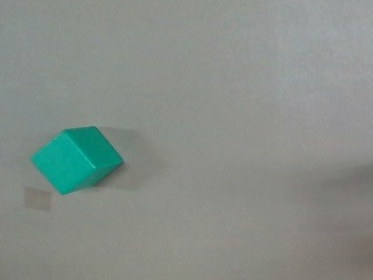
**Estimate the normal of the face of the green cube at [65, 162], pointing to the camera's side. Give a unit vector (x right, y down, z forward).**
[-0.38, 0.11, -0.92]

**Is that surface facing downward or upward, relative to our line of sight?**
Down.

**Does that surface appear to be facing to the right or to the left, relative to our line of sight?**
Left.

